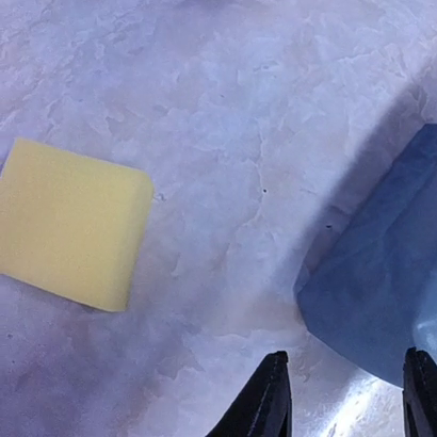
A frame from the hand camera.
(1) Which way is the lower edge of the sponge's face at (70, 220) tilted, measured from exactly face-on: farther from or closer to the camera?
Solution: Closer.
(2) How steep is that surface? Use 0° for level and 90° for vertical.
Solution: 0°.
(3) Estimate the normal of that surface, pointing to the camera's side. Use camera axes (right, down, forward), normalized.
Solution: [-0.01, -0.23, -0.97]
